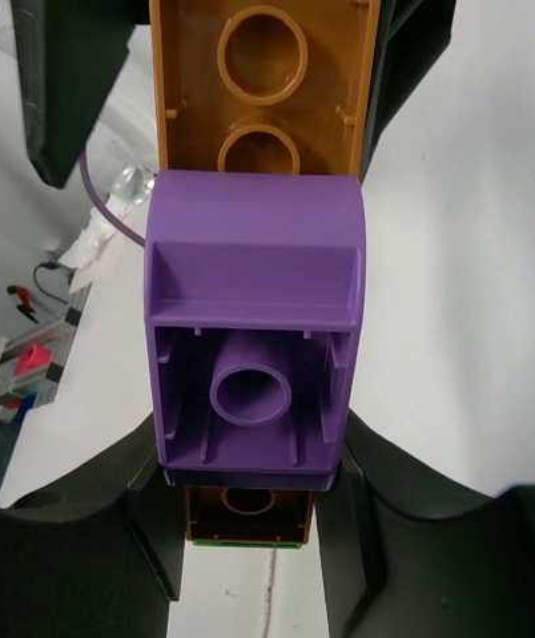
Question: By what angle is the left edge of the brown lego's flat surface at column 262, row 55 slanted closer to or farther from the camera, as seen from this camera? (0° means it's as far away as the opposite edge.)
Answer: farther by 4°

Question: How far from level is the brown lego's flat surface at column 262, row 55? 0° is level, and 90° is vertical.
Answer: 68°

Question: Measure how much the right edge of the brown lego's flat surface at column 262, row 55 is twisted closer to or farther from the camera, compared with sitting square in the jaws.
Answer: closer by 5°

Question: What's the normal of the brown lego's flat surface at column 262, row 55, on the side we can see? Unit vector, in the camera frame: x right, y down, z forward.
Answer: (-0.07, 0.47, -0.88)

